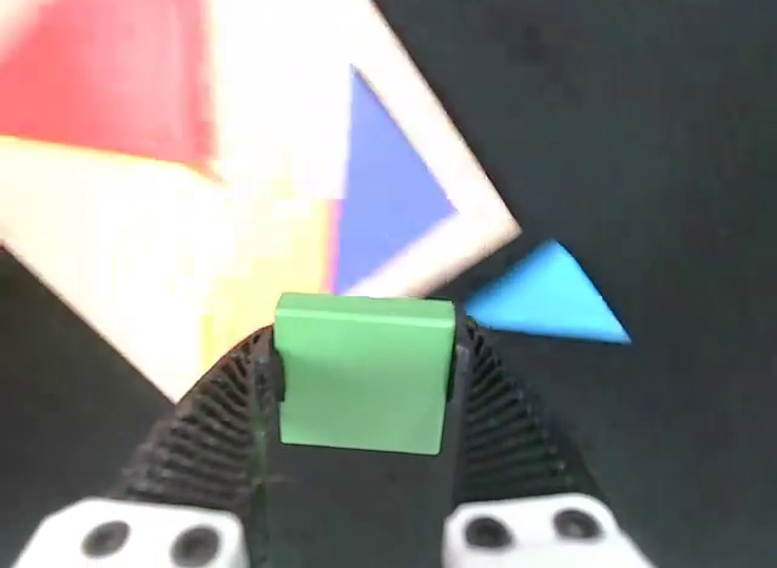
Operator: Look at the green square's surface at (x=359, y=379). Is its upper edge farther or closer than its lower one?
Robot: Closer.
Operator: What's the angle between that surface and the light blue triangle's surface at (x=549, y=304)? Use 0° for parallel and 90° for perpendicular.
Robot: 5°.
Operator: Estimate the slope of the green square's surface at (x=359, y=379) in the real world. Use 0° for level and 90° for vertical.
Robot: 6°.
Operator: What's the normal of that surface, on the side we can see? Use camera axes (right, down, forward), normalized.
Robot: [-0.07, 0.44, -0.90]
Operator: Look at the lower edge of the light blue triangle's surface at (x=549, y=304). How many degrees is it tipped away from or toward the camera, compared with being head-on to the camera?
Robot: 29° away.
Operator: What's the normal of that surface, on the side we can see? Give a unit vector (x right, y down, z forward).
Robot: [0.01, 0.44, -0.90]
